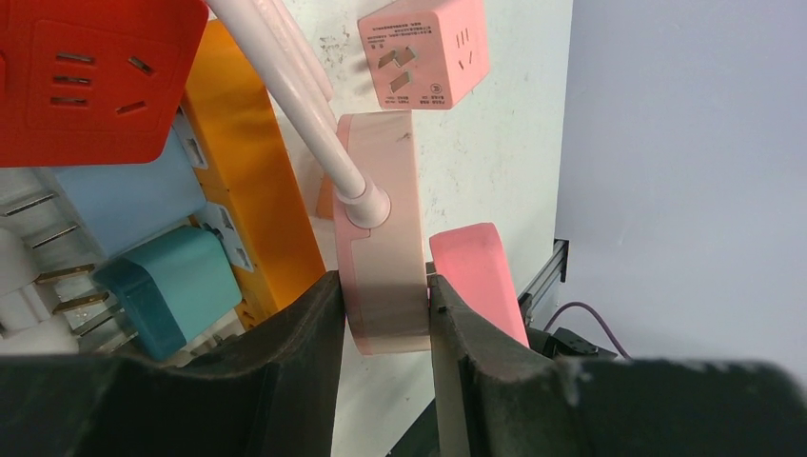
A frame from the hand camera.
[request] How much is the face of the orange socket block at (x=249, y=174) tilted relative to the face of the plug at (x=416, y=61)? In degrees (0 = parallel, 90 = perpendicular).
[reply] 87°.
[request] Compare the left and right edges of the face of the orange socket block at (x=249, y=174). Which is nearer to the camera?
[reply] The left edge.
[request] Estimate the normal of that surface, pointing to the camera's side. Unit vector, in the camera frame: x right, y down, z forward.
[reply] [0.80, 0.18, -0.57]
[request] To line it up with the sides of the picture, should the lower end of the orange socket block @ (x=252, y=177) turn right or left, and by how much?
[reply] Turn it left by 20°.
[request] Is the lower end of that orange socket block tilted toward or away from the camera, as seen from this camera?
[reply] Away from the camera.
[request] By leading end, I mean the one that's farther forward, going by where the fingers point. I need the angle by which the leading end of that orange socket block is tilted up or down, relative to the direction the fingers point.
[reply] Up by 71°.
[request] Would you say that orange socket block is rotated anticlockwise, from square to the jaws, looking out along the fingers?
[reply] Yes.
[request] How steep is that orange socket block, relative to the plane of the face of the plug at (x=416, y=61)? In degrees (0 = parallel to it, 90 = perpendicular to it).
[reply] 7°.
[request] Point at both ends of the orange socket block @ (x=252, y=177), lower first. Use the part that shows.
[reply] (x=300, y=310) and (x=196, y=23)
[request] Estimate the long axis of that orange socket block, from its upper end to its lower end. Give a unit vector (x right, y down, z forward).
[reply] [0.15, 0.85, 0.50]
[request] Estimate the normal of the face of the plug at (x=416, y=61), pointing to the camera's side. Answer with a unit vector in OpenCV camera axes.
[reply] [-0.51, 0.59, -0.62]
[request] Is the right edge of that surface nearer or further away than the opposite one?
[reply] Nearer.
